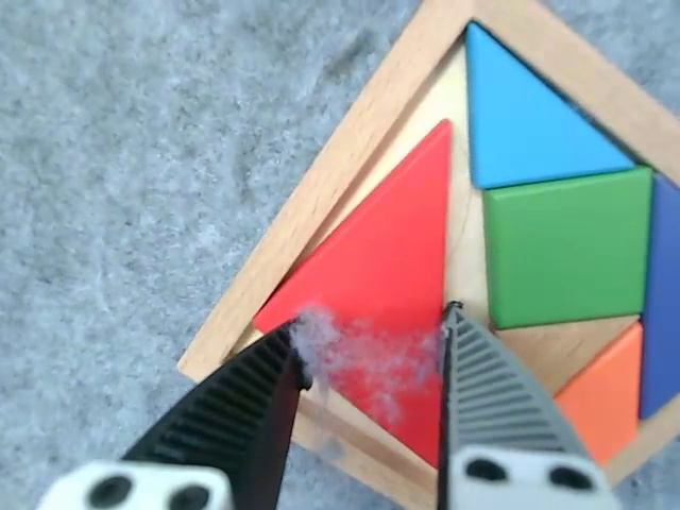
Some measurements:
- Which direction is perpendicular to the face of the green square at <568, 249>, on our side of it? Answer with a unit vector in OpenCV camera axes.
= x=-0.10, y=0.37, z=-0.93
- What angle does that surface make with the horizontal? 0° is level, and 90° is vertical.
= 3 degrees
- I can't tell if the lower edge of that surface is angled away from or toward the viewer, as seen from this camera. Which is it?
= away
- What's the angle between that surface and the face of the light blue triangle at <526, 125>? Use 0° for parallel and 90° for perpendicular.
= 1 degree
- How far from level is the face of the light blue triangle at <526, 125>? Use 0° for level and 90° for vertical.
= 2 degrees
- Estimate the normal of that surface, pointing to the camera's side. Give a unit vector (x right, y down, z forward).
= x=-0.10, y=0.35, z=-0.93
